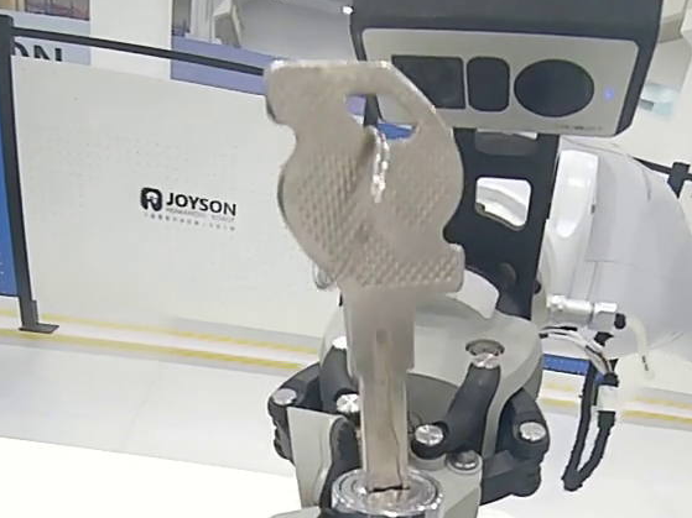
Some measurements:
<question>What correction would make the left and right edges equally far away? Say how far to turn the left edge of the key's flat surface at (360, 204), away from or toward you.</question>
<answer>Turn it 6 deg away from me</answer>
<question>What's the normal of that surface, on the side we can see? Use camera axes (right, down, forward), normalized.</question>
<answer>[0.08, -0.04, -1.00]</answer>
